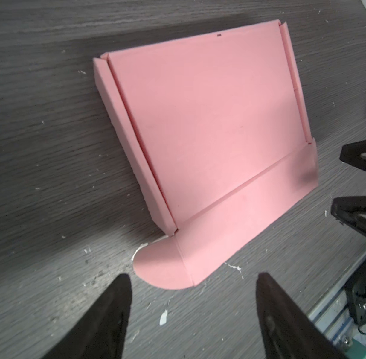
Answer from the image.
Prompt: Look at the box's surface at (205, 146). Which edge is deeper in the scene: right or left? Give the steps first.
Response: Normal (right, down, forward): (0.42, 0.06, -0.91)
Result: The right edge

